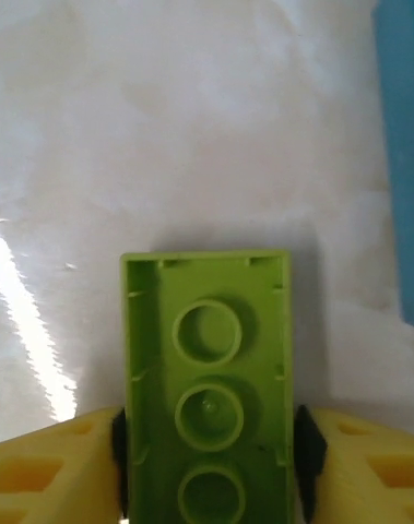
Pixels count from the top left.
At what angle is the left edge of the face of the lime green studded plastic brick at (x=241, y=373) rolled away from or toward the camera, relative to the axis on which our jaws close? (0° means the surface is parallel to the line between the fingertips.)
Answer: 4 deg away from the camera.
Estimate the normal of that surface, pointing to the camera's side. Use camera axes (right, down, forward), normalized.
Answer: x=-0.09, y=-0.01, z=-1.00
